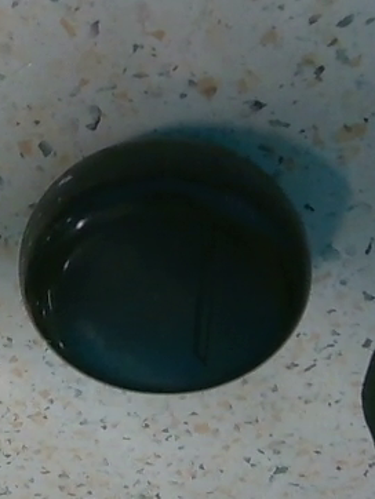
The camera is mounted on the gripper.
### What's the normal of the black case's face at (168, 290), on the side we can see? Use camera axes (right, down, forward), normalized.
(0.06, 0.55, -0.83)

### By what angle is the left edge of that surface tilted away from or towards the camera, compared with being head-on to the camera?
towards by 2 degrees

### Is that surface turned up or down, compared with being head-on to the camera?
down

